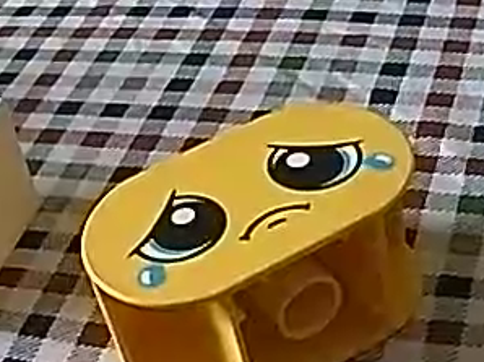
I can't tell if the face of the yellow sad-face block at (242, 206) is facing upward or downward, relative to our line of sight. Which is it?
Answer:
Upward.
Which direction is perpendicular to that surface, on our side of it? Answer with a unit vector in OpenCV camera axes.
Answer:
[-0.17, -0.77, -0.62]
